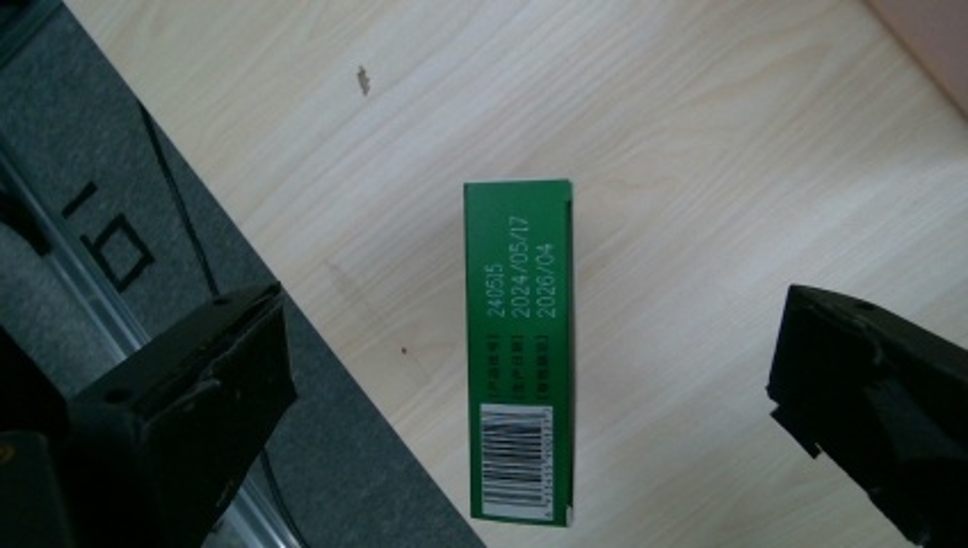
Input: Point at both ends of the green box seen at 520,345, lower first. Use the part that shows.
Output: 526,523 and 515,181
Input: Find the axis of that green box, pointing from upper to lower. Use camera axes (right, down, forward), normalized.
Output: x=0.04, y=1.00, z=0.08
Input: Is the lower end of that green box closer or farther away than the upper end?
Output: Farther away
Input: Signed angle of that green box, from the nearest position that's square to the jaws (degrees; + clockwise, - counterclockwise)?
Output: -2
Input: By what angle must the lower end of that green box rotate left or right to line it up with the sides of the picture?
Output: Turn it left by 2 deg
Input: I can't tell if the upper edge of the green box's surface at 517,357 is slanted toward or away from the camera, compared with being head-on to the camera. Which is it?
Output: Toward the camera
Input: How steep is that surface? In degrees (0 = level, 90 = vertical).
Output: 1 deg
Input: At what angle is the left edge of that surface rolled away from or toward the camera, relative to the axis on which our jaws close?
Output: Away from the camera by 9 deg
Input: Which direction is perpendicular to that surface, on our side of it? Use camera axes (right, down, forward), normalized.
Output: x=-0.15, y=0.09, z=-0.99
